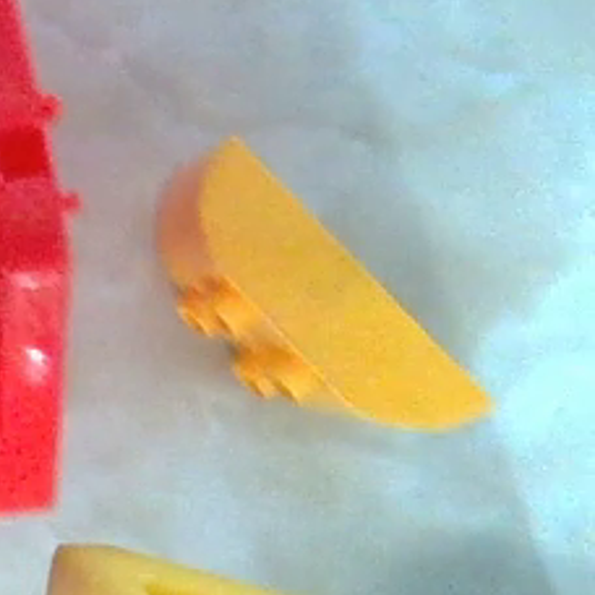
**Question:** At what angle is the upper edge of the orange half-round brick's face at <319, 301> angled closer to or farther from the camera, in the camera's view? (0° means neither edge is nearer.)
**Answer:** farther by 3°

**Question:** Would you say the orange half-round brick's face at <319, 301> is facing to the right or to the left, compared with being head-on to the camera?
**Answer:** right

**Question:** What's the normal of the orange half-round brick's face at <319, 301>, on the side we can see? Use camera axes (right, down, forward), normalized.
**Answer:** (0.34, -0.06, -0.94)

